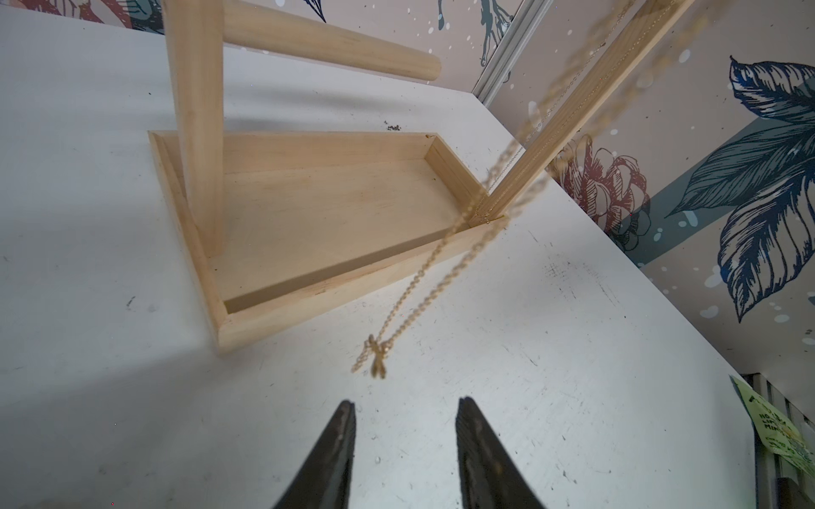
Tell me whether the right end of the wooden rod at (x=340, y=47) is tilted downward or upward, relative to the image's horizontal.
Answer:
Down.
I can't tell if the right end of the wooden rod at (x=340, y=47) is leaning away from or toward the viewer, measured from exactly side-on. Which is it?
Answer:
Away.
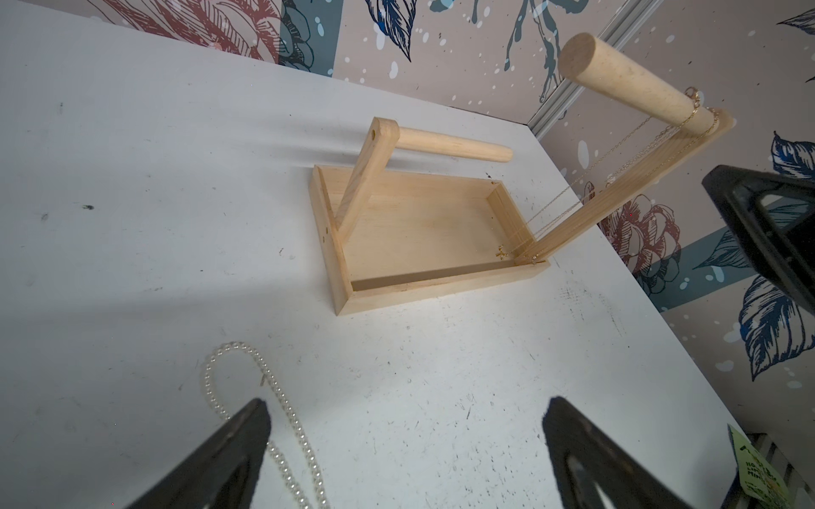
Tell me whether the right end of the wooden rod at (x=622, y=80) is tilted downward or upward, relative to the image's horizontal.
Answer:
Down.
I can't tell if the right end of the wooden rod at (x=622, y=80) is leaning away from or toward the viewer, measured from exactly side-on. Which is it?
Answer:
Away.
